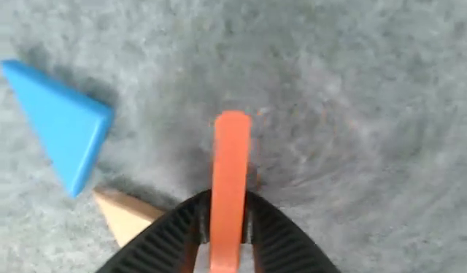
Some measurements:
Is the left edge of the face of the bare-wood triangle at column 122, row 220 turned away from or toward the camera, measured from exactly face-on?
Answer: Away
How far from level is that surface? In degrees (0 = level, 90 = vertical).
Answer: 7°
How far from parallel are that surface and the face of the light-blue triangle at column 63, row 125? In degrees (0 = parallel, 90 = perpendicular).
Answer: 6°
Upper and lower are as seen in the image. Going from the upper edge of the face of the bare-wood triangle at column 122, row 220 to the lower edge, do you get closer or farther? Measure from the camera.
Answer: Farther
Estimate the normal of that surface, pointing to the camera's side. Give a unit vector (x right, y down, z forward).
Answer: (-0.17, 0.36, -0.92)
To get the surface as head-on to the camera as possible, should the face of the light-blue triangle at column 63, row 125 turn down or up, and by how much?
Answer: Turn it up by 21°
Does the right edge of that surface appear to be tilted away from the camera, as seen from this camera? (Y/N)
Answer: N
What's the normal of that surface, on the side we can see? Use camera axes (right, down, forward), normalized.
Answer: (-0.08, 0.34, -0.94)
